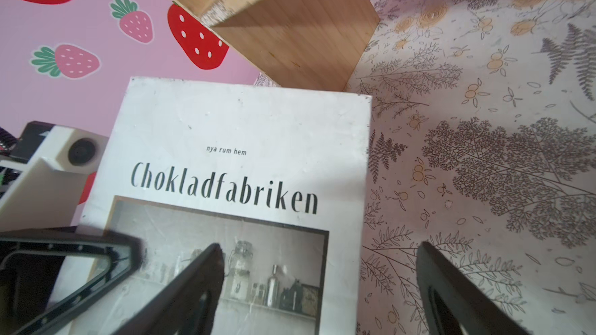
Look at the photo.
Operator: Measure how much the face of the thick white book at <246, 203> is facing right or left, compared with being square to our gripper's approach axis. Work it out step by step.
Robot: Normal (right, down, forward): [-0.25, -0.11, -0.96]
Fingers: [0.07, -0.59, 0.81]
Result: 13° left
